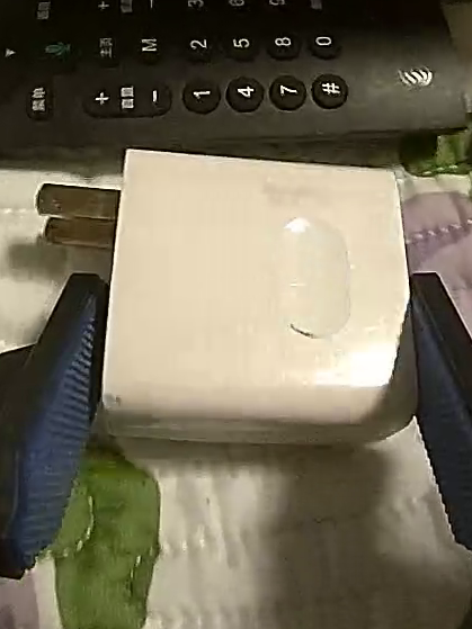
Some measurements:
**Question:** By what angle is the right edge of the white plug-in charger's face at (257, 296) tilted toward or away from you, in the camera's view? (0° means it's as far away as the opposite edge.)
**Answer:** away from me by 8°

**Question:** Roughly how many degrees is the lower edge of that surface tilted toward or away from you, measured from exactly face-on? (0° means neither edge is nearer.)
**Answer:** toward me by 18°

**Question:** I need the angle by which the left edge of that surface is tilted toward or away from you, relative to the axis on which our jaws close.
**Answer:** toward me by 6°

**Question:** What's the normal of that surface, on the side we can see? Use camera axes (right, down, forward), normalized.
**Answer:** [0.10, -0.28, -0.95]

